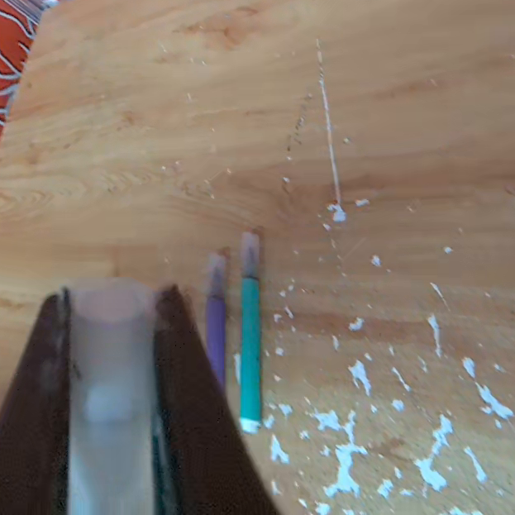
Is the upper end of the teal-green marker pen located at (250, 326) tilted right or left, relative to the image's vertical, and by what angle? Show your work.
Ends: upper (250, 232); lower (250, 433)
Result: 0°

